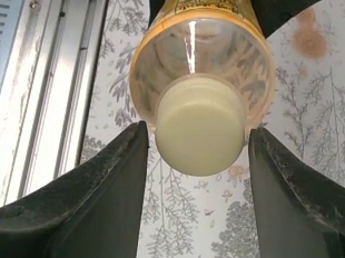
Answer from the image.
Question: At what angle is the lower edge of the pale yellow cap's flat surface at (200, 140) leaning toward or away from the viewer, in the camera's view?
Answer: 28 degrees away from the viewer

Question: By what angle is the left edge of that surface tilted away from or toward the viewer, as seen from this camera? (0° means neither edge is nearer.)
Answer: 1 degree away from the viewer

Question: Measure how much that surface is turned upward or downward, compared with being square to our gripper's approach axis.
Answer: 30 degrees upward

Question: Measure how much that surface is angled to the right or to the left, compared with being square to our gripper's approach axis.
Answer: 0 degrees

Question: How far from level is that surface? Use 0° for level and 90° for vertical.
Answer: 43 degrees

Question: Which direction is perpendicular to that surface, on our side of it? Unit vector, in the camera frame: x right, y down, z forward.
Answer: (-0.07, 0.45, -0.89)

